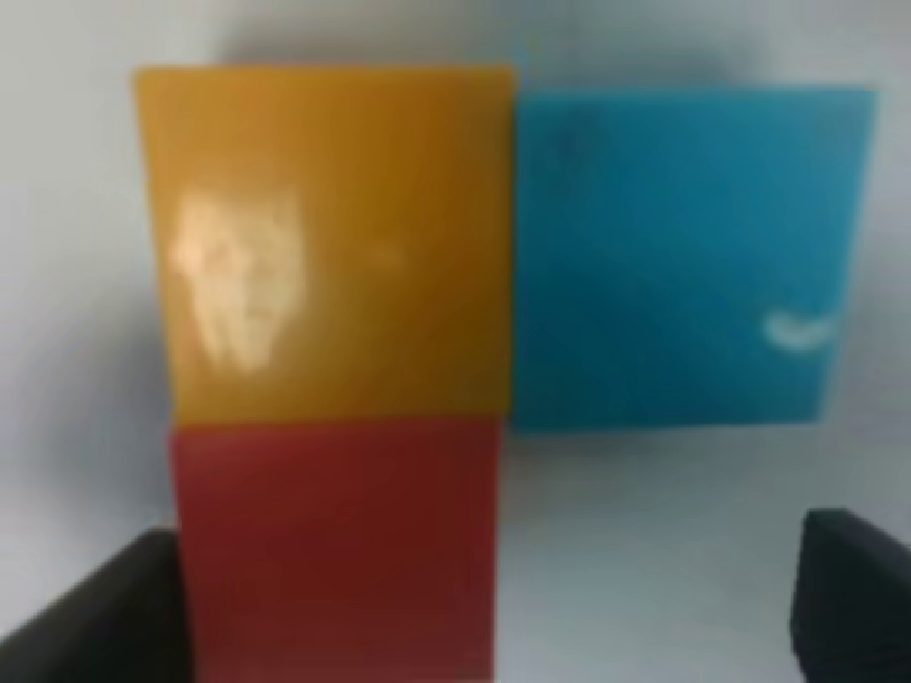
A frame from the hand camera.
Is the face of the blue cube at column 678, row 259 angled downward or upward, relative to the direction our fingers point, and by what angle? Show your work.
Normal (right, down, forward): x=0.09, y=0.27, z=-0.96
Fingers: x=-0.03, y=-0.38, z=0.92
Result: 7° upward
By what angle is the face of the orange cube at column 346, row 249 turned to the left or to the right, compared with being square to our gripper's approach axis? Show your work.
Normal (right, down, forward): x=0.09, y=0.27, z=-0.96
Fingers: x=-0.03, y=-0.38, z=0.92
Result: 3° to the right
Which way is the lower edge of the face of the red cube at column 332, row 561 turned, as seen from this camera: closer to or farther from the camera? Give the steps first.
Normal (right, down, forward): x=0.09, y=0.24, z=-0.97
Result: farther from the camera
